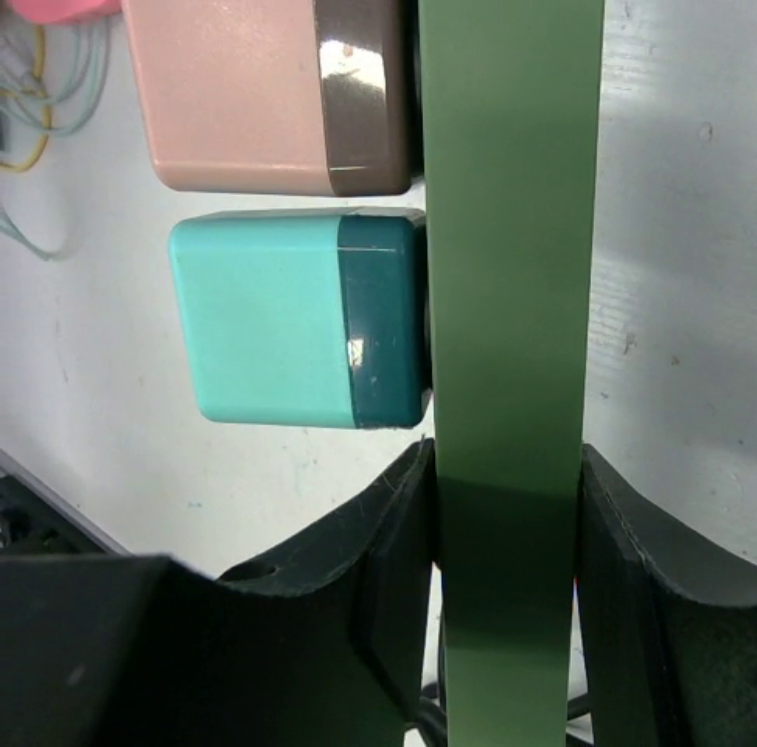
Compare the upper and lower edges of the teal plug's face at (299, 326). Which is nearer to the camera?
Upper

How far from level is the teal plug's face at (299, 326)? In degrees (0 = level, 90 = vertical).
25 degrees

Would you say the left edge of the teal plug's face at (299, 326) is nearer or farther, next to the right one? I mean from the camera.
Farther

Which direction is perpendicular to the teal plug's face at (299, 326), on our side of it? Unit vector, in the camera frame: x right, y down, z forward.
[-0.30, 0.34, -0.89]

